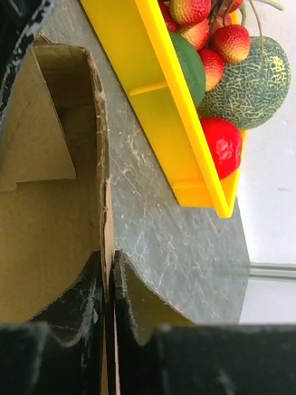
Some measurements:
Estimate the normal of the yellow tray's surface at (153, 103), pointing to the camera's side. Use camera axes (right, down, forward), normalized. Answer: x=-0.44, y=0.74, z=-0.50
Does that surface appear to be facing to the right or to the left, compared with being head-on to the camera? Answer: to the left
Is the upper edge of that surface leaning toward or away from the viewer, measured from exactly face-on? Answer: toward the viewer
